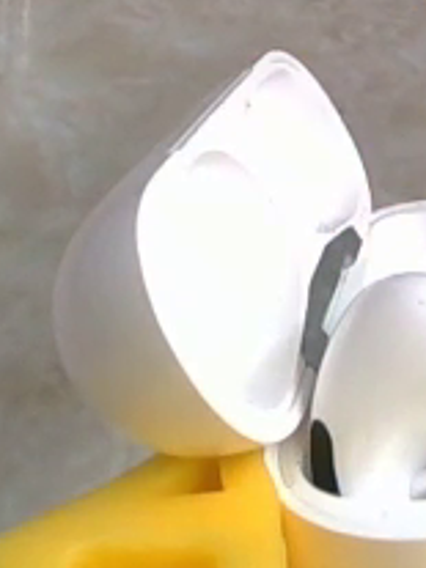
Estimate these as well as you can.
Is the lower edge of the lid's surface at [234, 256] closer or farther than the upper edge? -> closer
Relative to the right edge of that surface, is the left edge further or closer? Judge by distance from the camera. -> closer
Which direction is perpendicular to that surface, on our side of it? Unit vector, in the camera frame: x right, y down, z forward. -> [0.80, -0.39, -0.46]
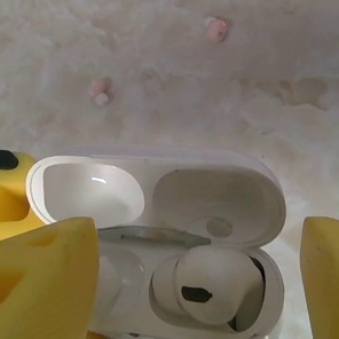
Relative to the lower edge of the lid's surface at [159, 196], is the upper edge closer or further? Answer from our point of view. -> closer
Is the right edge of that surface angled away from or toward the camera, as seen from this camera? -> toward
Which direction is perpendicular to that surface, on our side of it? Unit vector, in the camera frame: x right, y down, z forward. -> [-0.25, 0.53, -0.81]
